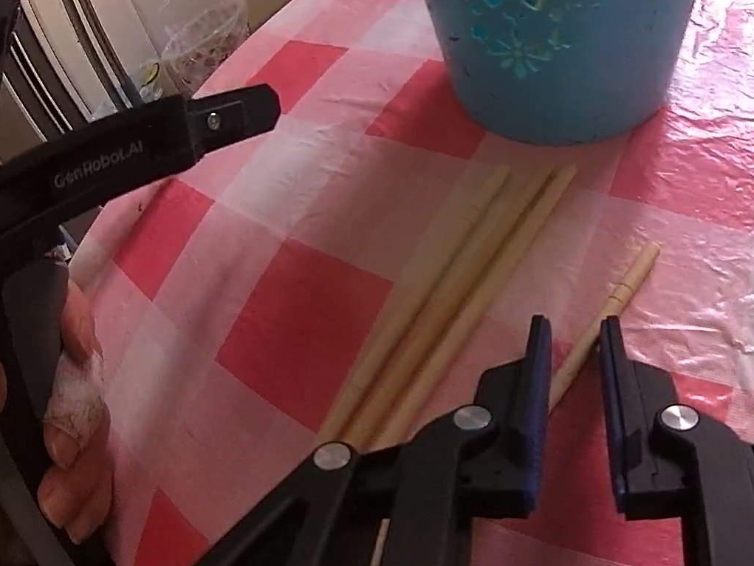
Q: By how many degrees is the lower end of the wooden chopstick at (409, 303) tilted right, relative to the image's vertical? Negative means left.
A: -34
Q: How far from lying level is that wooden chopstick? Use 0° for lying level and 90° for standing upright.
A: 1°
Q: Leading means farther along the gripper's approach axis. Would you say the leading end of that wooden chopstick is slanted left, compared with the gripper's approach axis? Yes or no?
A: no
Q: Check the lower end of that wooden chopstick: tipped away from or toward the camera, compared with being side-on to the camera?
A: toward
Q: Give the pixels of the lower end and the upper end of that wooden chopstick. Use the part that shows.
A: (320, 443) and (507, 165)
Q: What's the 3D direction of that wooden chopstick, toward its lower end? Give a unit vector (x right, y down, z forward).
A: (-0.58, 0.78, -0.21)
